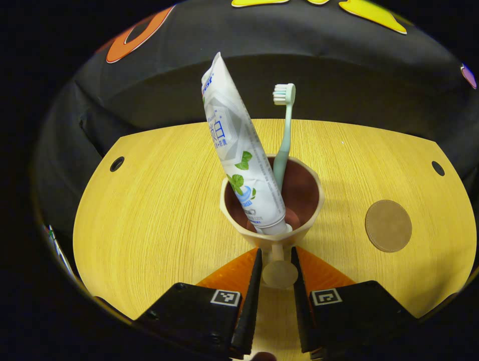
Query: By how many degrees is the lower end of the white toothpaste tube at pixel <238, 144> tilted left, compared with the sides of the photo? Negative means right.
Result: -20
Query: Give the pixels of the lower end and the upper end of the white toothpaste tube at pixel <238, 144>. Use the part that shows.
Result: <276, 236> and <211, 54>
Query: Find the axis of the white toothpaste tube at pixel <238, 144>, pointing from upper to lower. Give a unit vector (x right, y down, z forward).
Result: [0.34, 0.91, 0.21]
